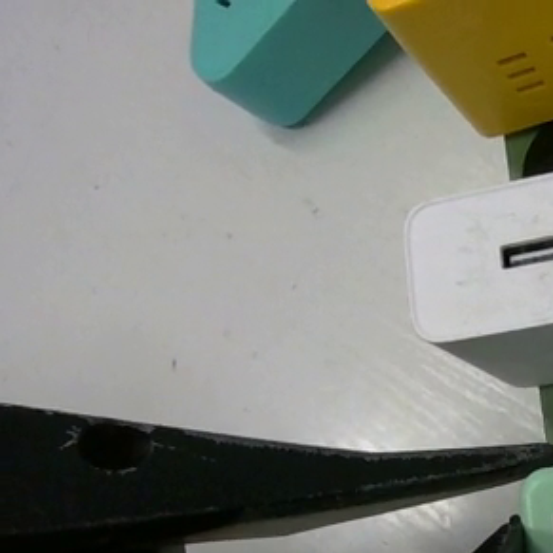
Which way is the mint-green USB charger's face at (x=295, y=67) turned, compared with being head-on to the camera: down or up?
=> Down
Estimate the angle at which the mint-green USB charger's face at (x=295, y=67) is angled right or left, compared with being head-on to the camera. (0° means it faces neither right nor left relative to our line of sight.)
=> Right by 15°
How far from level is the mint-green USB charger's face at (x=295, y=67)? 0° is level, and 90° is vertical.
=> 80°
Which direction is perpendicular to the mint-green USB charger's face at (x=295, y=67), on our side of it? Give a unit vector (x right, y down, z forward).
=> [0.22, 0.72, -0.66]
